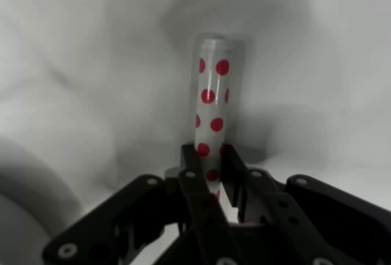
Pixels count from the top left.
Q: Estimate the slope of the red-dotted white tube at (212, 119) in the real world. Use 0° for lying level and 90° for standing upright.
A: 6 degrees
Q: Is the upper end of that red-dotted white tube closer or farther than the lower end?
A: Closer
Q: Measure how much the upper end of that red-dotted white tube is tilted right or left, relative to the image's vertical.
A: 3 degrees right
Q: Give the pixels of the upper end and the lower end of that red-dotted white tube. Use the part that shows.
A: (216, 37) and (208, 197)
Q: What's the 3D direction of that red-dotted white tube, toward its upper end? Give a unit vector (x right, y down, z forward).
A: (0.03, -0.97, -0.24)
